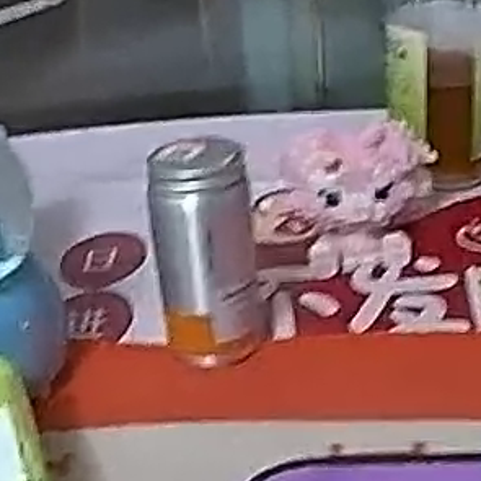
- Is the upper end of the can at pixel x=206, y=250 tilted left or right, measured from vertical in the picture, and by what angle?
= left by 6°
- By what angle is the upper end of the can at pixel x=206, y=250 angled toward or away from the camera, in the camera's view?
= toward by 23°
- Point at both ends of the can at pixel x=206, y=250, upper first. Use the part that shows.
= x=195, y=137 and x=218, y=364
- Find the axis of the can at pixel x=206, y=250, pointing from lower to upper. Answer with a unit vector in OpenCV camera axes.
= [-0.08, -0.92, -0.39]
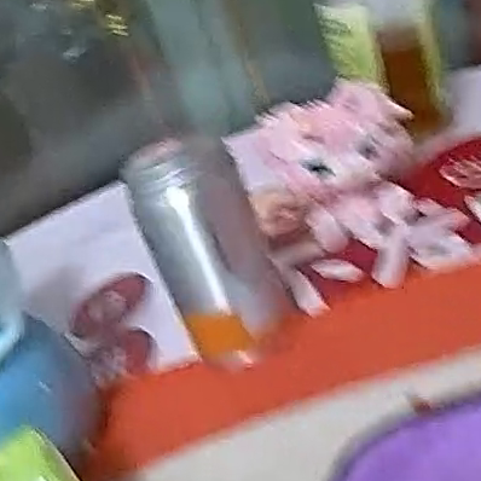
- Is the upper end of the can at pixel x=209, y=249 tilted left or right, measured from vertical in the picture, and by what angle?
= left by 22°
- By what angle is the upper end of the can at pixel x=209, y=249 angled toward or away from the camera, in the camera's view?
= toward by 20°
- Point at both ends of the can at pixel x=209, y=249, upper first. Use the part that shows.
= x=166, y=138 and x=254, y=361
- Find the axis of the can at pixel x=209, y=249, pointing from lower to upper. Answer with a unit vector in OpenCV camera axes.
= [-0.34, -0.88, -0.34]
